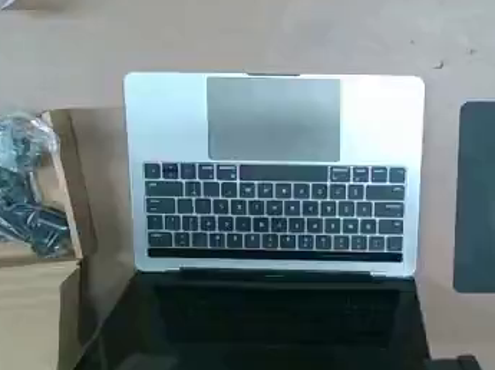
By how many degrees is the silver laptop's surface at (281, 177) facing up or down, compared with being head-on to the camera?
10° down
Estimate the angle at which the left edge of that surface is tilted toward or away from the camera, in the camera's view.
7° away from the camera
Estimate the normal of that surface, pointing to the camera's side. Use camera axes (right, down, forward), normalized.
(-0.18, 0.19, -0.97)
